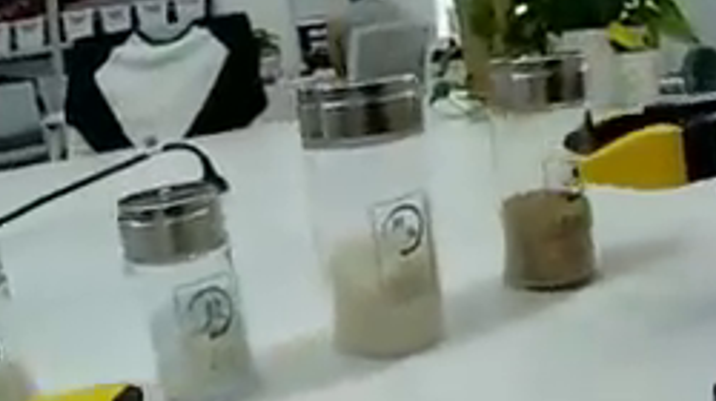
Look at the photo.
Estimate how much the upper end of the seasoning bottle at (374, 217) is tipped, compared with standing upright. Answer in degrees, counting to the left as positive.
0
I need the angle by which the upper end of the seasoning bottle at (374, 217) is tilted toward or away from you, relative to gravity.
Away by 2°.
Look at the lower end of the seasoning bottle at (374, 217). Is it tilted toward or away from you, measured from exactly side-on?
Away.
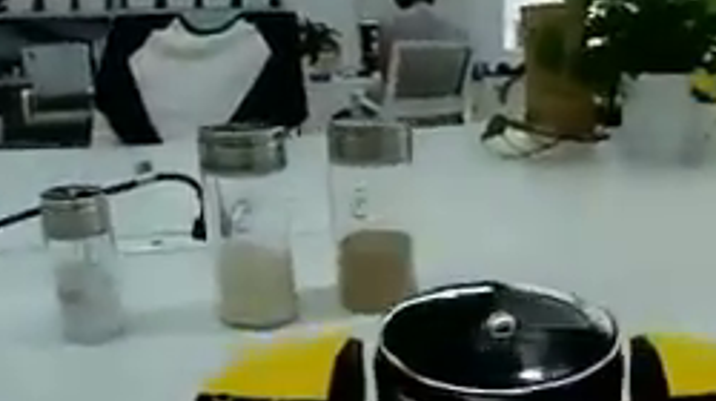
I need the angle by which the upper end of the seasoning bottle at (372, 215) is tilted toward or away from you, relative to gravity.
Away by 1°.
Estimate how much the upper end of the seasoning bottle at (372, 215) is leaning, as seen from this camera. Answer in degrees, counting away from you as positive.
-16
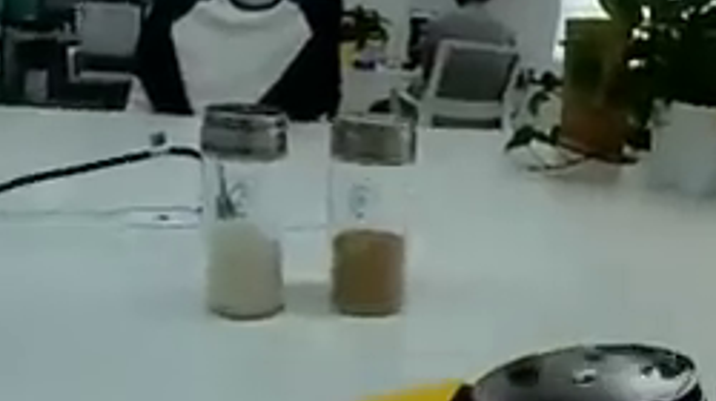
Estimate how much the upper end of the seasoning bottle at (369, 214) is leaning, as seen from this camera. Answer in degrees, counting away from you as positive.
-17
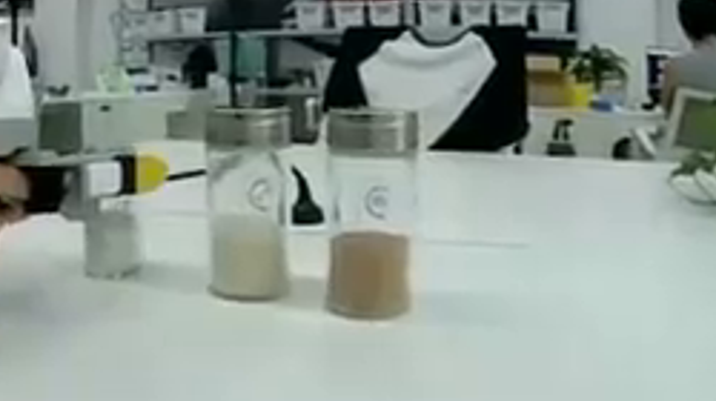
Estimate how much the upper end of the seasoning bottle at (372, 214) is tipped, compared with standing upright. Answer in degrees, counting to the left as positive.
0
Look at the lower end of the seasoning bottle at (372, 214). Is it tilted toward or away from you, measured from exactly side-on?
Away.
